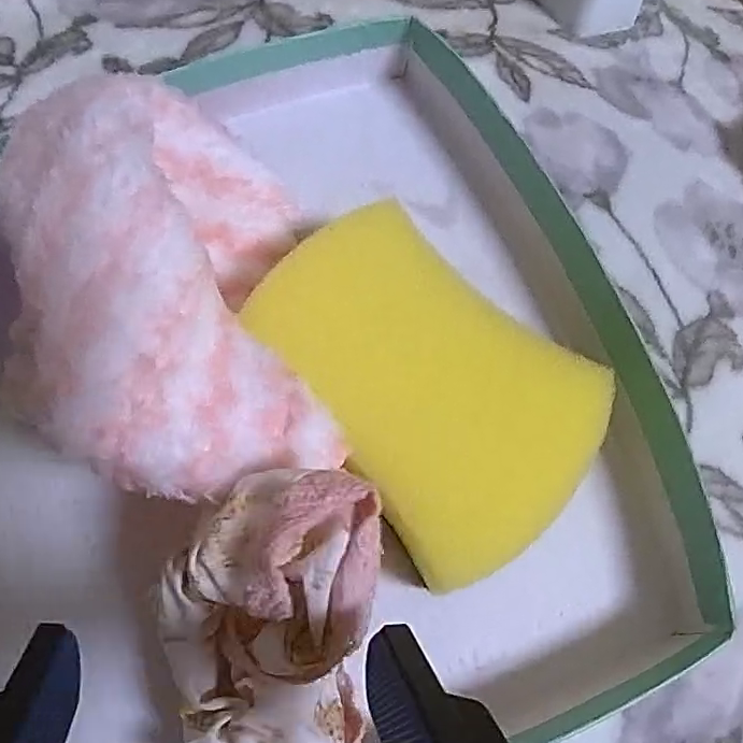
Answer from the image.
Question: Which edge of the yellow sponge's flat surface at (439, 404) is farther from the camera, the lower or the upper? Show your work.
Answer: Normal (right, down, forward): (0.08, -0.36, -0.93)
Result: upper

